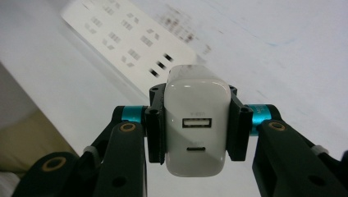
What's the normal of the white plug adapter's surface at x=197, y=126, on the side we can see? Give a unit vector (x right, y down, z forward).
[0.01, 0.26, -0.96]
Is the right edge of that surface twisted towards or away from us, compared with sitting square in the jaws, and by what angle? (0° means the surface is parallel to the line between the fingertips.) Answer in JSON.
{"direction": "none", "degrees": 0}
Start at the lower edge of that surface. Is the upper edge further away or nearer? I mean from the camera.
Nearer.
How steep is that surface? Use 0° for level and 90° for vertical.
28 deg.
